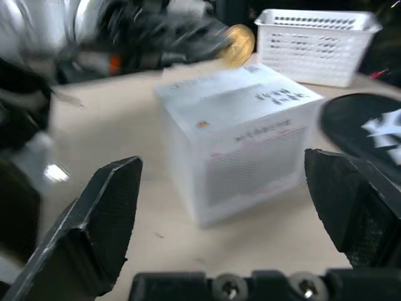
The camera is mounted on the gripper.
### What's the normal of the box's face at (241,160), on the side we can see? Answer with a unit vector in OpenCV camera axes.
[0.39, 0.53, -0.75]

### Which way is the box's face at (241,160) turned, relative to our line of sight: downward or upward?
down

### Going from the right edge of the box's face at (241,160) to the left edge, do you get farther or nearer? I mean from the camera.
nearer

